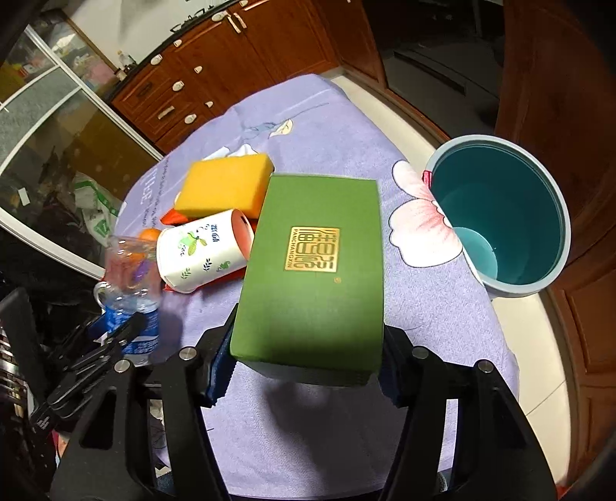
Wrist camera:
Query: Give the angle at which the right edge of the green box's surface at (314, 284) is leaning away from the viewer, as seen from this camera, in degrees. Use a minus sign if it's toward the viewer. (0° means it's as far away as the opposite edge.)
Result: -6
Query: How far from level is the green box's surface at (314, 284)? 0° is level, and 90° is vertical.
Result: 14 degrees.
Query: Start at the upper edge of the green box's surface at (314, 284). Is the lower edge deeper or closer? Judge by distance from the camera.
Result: Closer.
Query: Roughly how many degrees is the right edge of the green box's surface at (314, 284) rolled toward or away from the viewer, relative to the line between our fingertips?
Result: Toward by 8 degrees.
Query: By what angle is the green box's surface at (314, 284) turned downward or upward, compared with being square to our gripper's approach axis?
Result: Up by 43 degrees.
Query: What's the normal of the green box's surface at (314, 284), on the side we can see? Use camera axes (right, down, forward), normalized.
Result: x=-0.12, y=-0.45, z=-0.88
